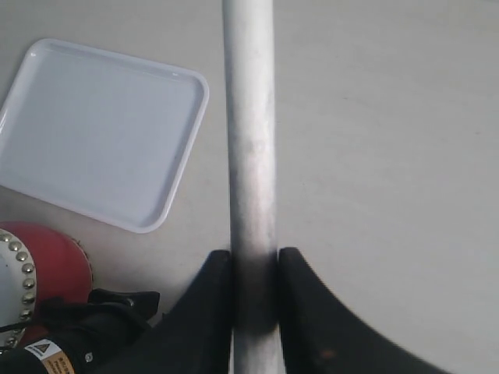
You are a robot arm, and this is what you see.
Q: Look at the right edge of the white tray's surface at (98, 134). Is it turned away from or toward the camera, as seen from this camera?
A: toward
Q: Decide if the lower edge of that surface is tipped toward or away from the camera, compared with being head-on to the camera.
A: toward
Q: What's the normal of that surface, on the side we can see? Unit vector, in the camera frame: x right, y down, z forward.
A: x=-0.20, y=-0.18, z=-0.96
